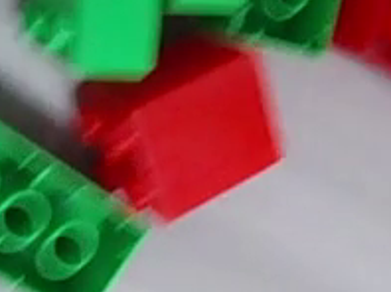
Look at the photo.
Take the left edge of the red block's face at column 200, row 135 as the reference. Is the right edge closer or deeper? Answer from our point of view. deeper
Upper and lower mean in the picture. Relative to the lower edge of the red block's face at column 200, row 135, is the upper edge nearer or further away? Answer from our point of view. nearer
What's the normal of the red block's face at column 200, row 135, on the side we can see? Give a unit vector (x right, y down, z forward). [0.49, 0.28, -0.83]
